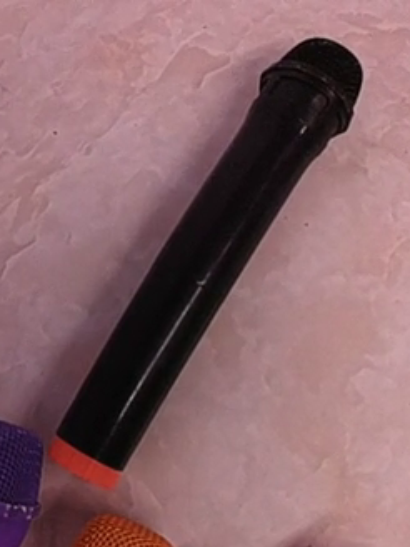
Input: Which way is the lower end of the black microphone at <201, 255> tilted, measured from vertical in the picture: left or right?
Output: left
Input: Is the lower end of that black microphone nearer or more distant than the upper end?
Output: nearer
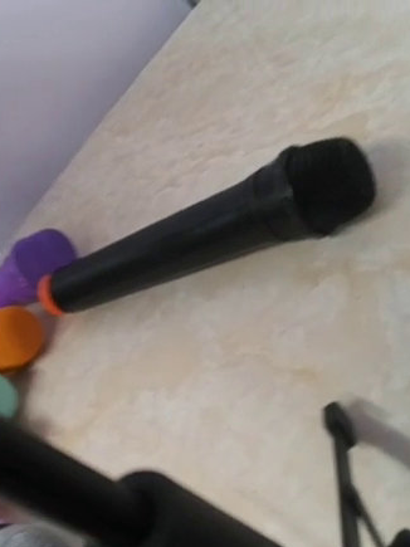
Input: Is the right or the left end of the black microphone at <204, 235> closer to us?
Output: the right end
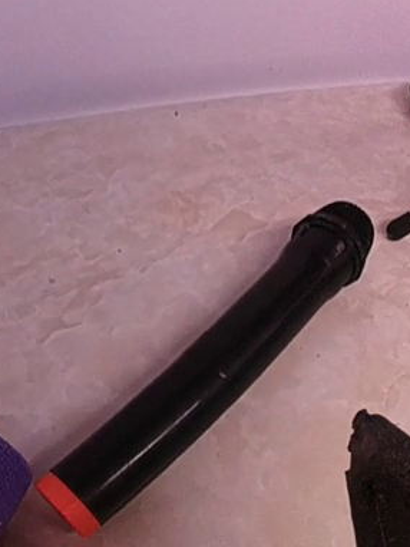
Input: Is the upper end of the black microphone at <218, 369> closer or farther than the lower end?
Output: farther
